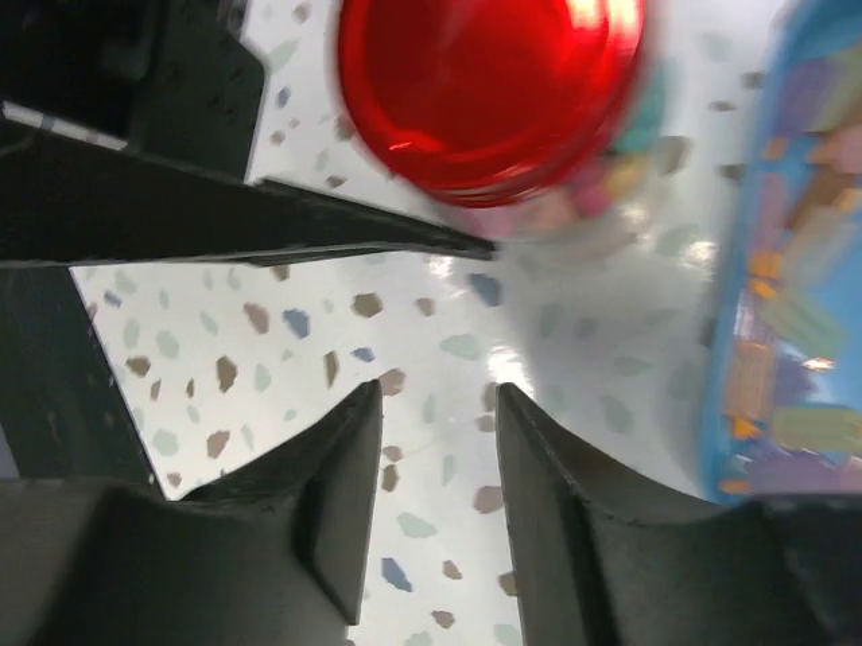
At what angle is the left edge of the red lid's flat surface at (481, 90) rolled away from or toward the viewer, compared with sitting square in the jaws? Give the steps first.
Normal (right, down, forward): (-0.40, 0.01, -0.91)
Line between the fingertips: (1.00, 0.00, -0.02)
Result: away by 23°

